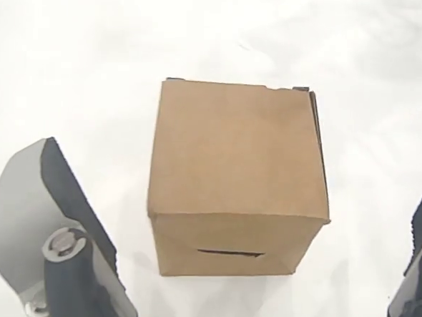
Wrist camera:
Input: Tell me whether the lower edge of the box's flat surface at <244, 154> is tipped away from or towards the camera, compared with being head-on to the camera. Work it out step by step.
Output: Normal (right, down, forward): x=0.01, y=-0.57, z=-0.82
Result: towards the camera
